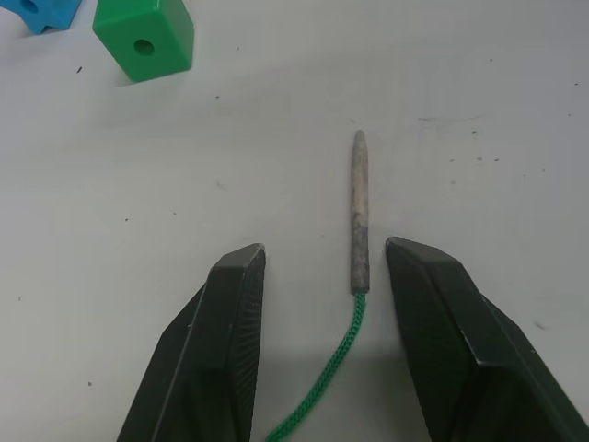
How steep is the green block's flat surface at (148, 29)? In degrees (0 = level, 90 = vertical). 86°
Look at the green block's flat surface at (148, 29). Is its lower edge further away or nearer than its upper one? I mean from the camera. further away
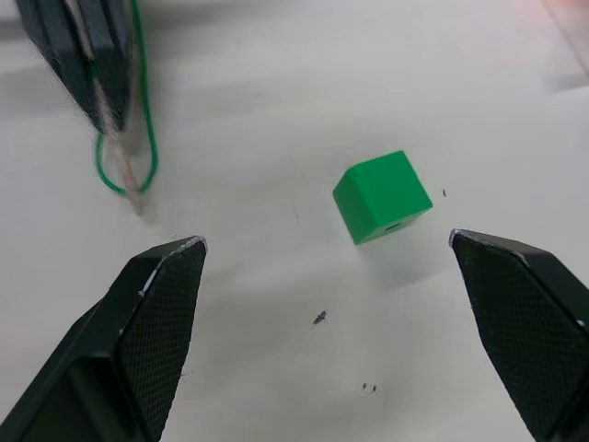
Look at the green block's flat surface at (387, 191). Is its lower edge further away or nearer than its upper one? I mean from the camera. nearer
